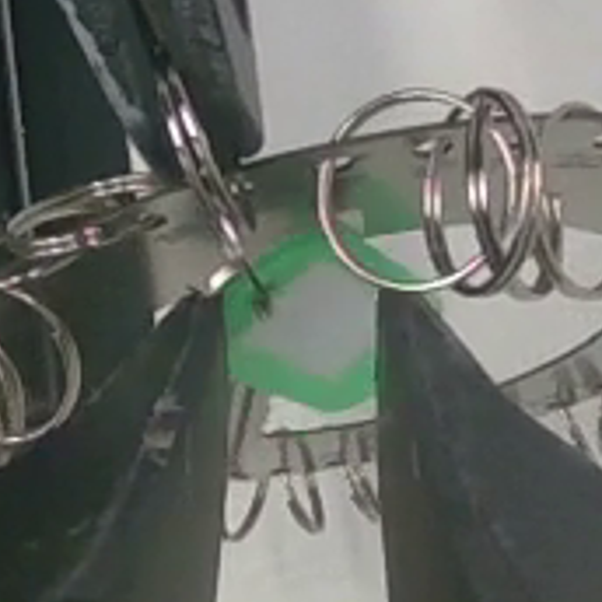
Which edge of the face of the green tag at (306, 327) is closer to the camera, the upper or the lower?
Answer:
upper
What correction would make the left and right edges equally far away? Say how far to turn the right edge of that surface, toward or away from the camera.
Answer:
turn it 4° toward the camera
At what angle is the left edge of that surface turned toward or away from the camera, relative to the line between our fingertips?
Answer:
3° toward
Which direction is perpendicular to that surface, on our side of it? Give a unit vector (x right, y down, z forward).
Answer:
(0.04, 0.71, -0.70)
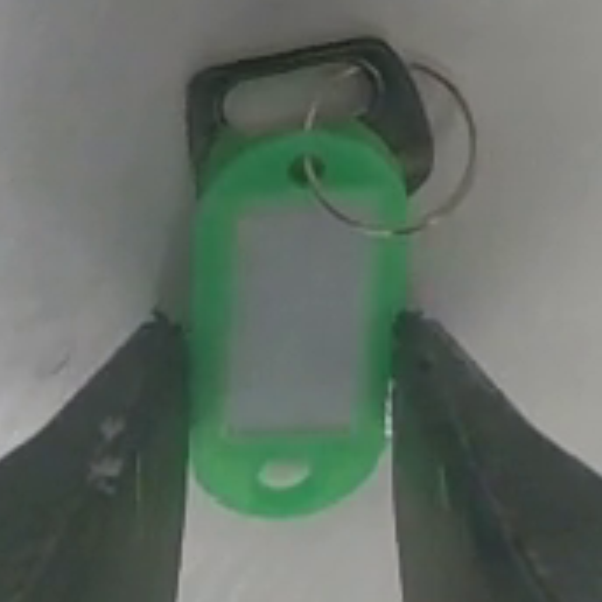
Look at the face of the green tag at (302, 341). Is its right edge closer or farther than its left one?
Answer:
farther
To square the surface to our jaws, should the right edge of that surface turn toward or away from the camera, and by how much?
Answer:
turn it 7° toward the camera
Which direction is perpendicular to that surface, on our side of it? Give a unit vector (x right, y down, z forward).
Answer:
(0.12, 0.46, -0.88)
